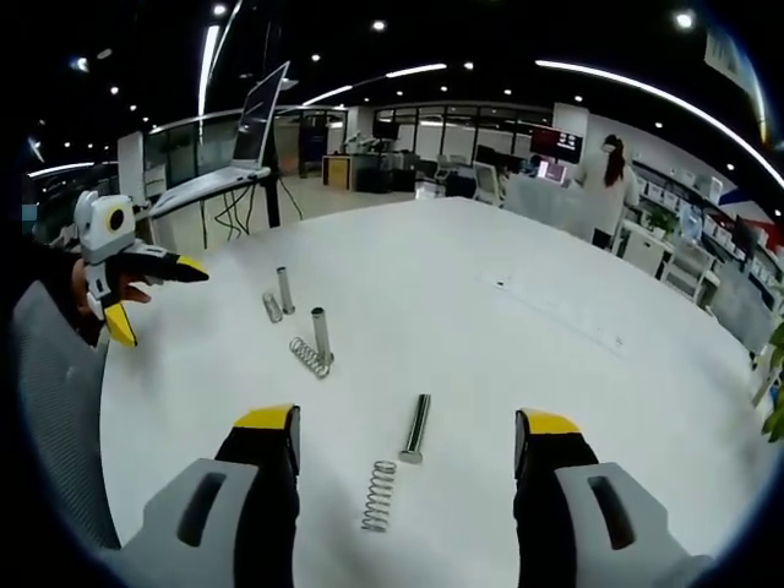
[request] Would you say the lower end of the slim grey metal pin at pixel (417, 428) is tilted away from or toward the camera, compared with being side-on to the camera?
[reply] Toward
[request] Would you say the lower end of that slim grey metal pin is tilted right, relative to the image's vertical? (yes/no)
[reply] No
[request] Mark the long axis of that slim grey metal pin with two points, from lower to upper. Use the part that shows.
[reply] (409, 463) and (425, 394)
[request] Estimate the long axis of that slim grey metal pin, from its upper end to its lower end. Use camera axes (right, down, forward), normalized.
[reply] x=-0.26, y=0.48, z=-0.84
